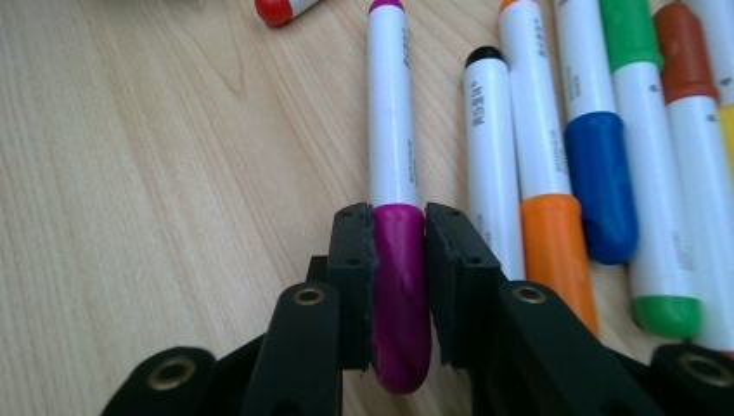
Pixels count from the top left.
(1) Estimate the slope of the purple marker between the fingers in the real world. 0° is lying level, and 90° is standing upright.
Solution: 3 degrees
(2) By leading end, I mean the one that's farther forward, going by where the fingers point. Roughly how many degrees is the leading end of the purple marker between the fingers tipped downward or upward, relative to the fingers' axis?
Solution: upward by 47 degrees
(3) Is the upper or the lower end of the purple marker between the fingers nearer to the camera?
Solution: the lower end
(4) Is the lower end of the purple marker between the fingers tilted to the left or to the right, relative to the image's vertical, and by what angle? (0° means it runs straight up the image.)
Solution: to the right by 4 degrees
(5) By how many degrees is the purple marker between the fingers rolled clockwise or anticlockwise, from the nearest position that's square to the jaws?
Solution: anticlockwise by 2 degrees
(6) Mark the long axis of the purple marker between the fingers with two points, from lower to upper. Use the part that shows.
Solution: <408, 392> and <381, 0>
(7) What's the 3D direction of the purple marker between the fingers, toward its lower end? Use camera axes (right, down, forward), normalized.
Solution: x=0.03, y=0.91, z=-0.42
